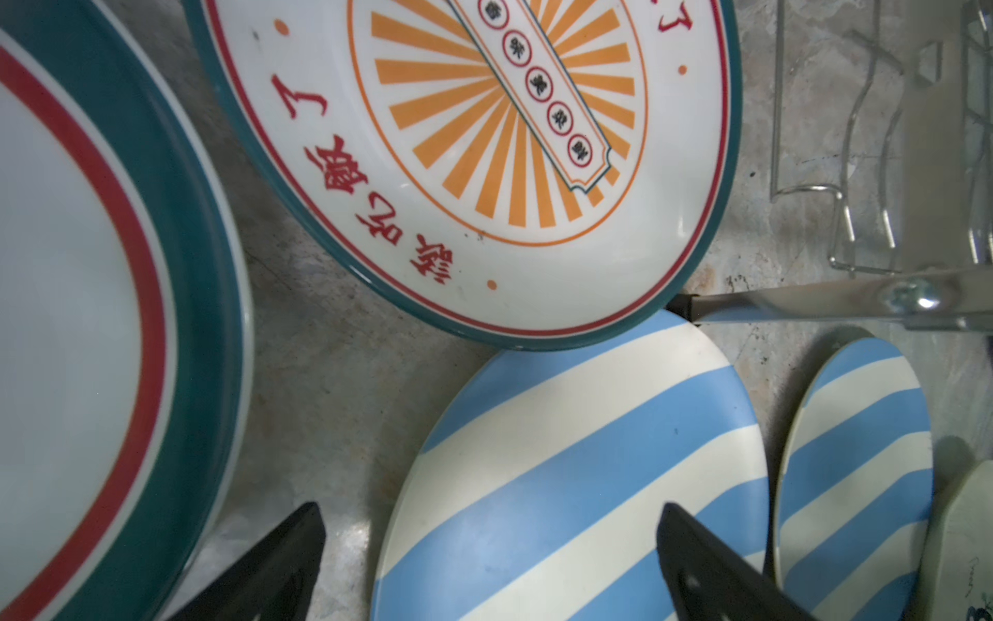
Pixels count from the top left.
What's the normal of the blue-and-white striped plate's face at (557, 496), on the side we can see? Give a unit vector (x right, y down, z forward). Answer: x=0.41, y=0.00, z=-0.91
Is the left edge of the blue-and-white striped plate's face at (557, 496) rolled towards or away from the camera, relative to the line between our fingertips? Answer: Towards
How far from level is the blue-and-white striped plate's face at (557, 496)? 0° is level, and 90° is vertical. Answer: 1°
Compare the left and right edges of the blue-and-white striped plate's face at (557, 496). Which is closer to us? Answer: Left
